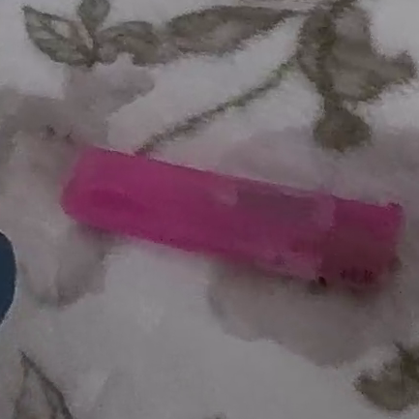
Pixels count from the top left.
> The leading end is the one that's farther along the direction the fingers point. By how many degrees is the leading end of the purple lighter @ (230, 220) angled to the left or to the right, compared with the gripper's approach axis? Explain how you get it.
Ends: left (66, 177); right (396, 255)
Axis, right to left (right, down, forward): [-0.92, -0.22, 0.31]
Fingers: [0.07, -0.49, 0.87]
Result: Left by 72 degrees.
